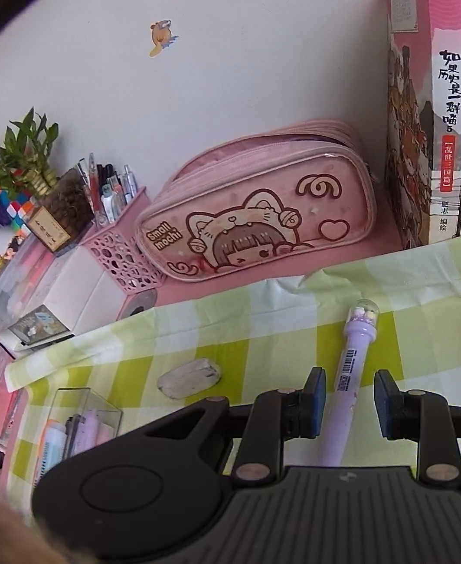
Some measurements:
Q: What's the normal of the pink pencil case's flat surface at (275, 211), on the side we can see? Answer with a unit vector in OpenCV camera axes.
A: x=-0.15, y=0.66, z=-0.74
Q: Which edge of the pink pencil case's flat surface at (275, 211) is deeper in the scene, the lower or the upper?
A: lower
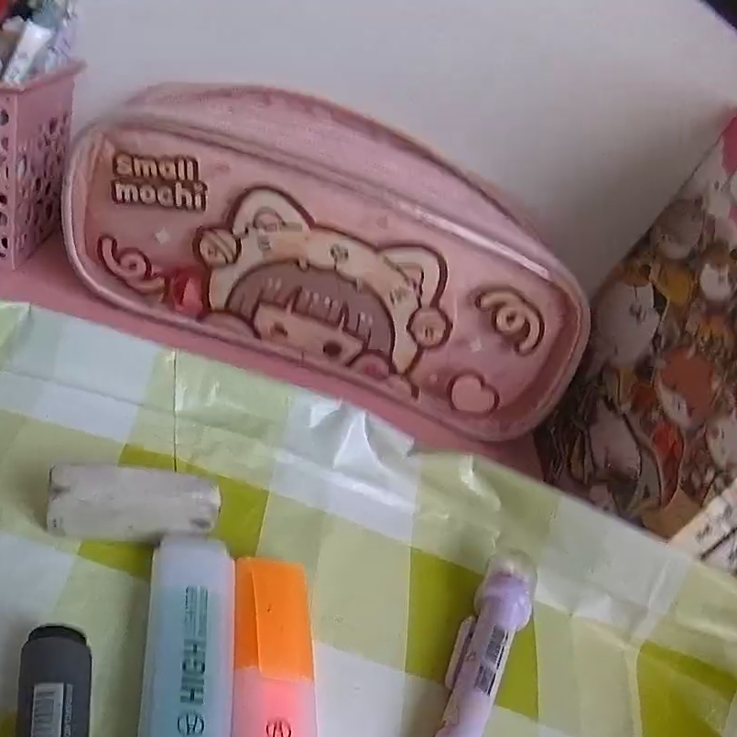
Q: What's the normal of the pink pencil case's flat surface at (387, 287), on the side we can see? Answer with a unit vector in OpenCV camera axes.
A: x=0.06, y=0.51, z=-0.86
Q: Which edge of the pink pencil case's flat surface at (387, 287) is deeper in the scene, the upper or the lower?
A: lower
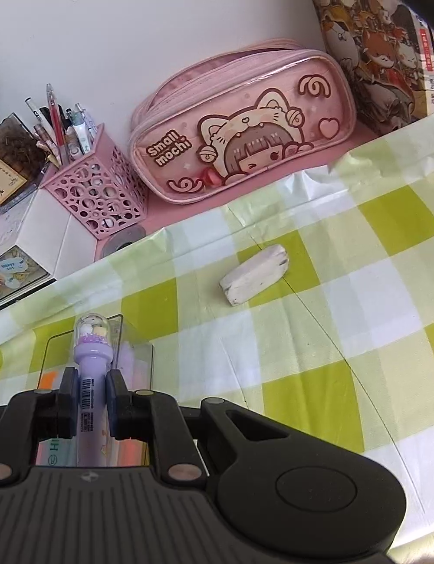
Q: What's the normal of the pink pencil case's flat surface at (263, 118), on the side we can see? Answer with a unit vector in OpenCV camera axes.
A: x=0.16, y=0.70, z=-0.69
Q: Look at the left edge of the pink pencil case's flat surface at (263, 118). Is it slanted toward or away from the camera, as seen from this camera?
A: toward
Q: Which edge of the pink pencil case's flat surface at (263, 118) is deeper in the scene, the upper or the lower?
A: lower
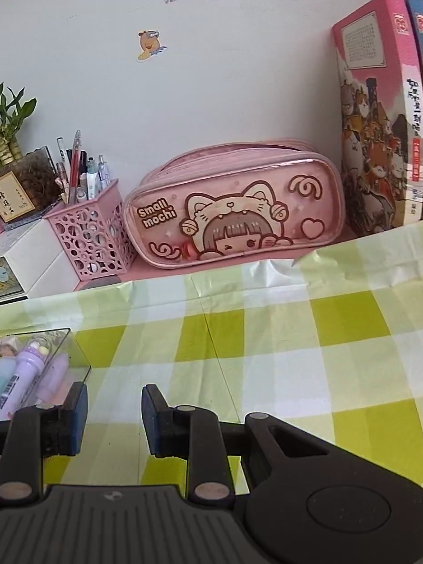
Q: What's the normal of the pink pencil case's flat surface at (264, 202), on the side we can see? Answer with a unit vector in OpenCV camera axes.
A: x=0.00, y=0.50, z=-0.87
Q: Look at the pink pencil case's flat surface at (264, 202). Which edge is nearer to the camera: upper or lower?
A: upper
